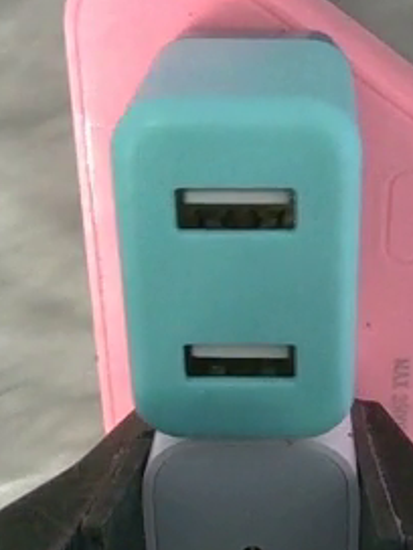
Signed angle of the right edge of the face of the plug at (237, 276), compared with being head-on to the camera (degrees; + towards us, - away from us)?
2
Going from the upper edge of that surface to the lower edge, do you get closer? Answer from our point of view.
no
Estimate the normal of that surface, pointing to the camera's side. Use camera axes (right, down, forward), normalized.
[-0.06, 0.44, -0.90]
